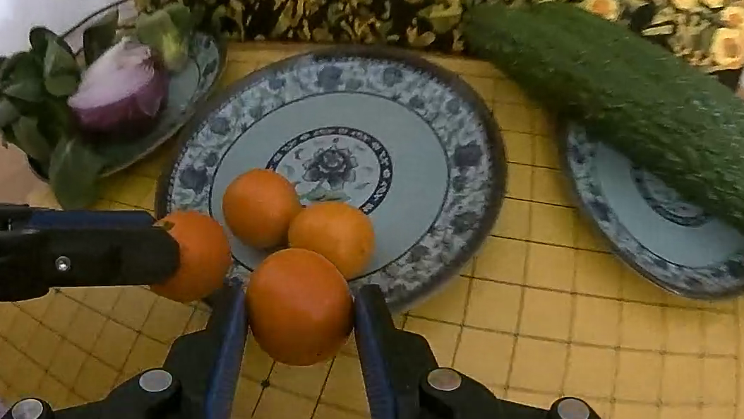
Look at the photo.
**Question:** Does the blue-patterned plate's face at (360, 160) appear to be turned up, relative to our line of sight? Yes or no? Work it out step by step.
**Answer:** Normal (right, down, forward): x=-0.11, y=-0.55, z=-0.83
Result: Yes.

